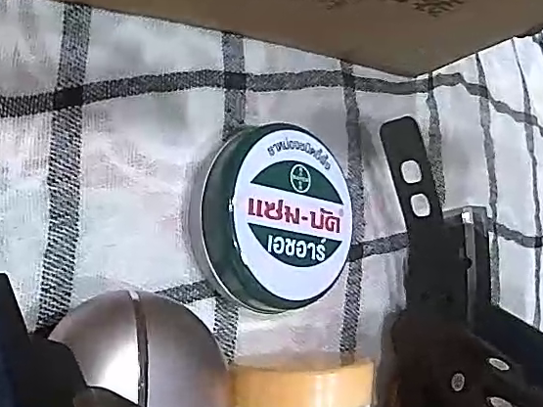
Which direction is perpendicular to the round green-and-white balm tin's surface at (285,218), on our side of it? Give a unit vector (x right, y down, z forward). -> [0.62, -0.15, -0.77]
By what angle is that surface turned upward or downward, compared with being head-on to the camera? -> 9° up
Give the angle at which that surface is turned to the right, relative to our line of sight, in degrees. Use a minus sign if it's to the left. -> 40
